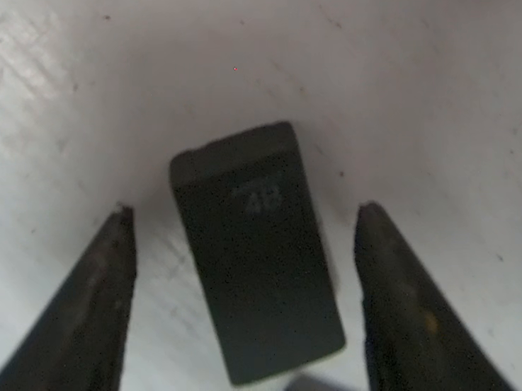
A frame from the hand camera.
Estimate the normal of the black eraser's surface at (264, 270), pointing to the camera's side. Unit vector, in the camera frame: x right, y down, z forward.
[0.14, 0.55, -0.82]
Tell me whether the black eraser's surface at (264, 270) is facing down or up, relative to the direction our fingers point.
up
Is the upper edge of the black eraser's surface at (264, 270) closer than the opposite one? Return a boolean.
true
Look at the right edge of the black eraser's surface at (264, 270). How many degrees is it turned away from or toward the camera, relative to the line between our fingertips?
6 degrees away from the camera
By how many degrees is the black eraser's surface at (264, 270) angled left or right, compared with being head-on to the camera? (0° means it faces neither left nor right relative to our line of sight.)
11 degrees right
